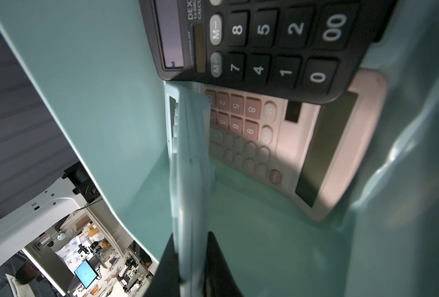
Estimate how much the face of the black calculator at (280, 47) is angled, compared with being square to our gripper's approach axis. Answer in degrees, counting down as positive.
13

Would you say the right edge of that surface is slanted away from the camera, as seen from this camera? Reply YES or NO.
NO

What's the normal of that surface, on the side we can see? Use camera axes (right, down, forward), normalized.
x=-0.45, y=0.54, z=-0.71

